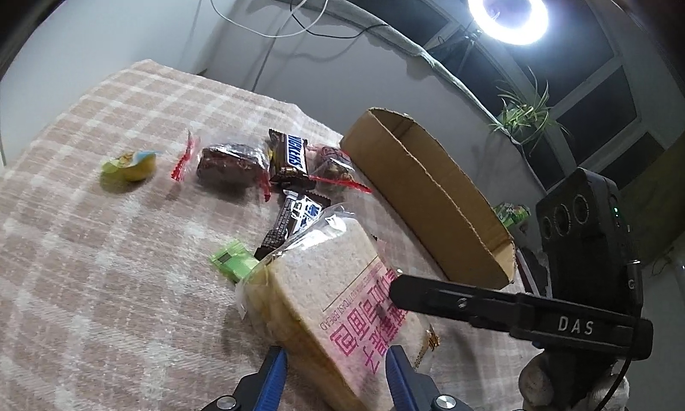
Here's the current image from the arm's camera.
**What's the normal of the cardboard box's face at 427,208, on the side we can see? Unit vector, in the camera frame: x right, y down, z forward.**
x=-0.64, y=0.32, z=-0.70

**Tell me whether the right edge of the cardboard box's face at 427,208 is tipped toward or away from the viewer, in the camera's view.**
toward

